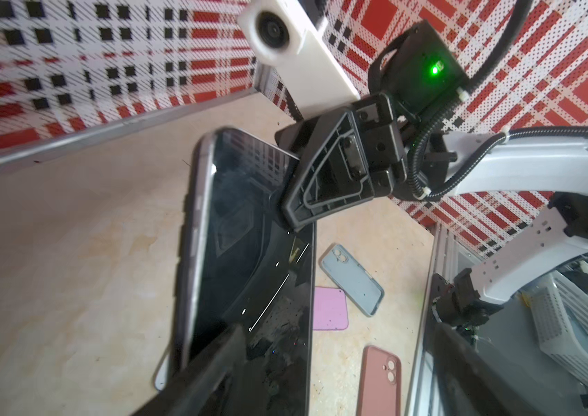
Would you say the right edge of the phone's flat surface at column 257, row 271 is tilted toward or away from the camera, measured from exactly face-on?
away
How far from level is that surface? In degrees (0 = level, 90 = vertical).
41°
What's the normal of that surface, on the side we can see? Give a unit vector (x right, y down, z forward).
(0.78, -0.10, -0.62)
